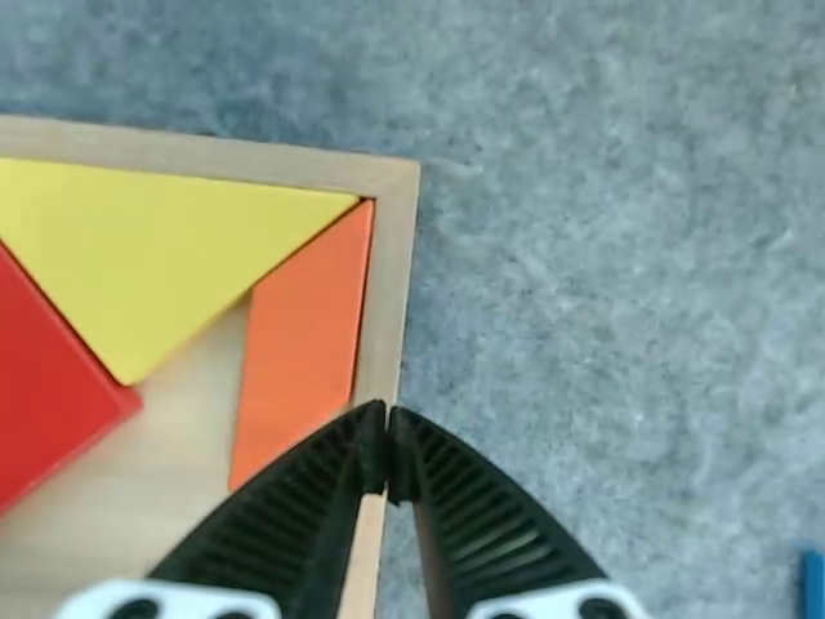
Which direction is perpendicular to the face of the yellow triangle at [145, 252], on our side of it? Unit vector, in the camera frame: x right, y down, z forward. x=0.02, y=-0.03, z=-1.00
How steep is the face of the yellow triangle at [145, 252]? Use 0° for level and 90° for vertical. 1 deg
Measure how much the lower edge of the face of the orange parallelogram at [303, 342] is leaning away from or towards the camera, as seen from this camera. away by 3 deg
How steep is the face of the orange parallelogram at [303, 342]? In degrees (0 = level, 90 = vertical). 2 deg
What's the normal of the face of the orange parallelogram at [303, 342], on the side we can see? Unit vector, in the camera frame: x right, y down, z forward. x=0.05, y=0.00, z=-1.00
